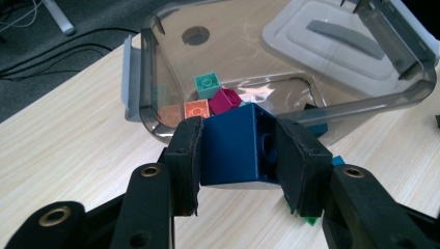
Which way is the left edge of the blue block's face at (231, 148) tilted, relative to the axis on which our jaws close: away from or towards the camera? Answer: Away from the camera.
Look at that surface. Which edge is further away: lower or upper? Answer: The upper edge.
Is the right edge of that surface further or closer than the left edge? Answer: Closer.
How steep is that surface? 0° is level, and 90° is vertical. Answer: 31 degrees.
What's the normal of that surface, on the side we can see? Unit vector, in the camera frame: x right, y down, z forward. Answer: [-0.55, -0.27, -0.79]
